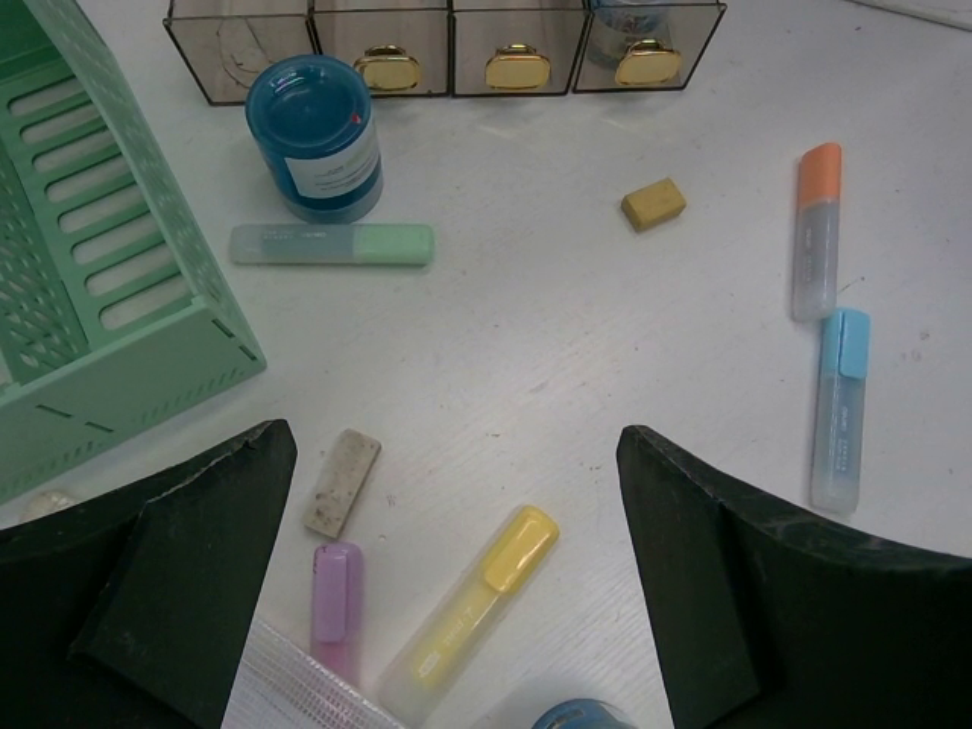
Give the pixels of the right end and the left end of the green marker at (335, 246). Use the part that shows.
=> (433, 246) and (230, 245)
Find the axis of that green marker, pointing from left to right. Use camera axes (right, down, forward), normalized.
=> x=1.00, y=0.02, z=0.00
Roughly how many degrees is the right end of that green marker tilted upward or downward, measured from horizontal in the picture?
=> 0 deg
